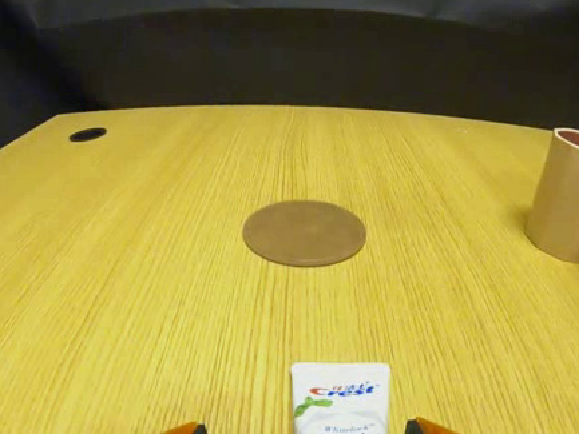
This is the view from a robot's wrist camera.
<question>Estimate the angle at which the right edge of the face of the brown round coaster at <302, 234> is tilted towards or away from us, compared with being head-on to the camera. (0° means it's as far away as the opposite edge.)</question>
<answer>Away by 5 deg</answer>
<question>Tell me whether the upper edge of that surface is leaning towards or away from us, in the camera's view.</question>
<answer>Away</answer>
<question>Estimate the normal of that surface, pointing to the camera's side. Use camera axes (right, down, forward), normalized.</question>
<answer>(0.03, -0.84, -0.54)</answer>
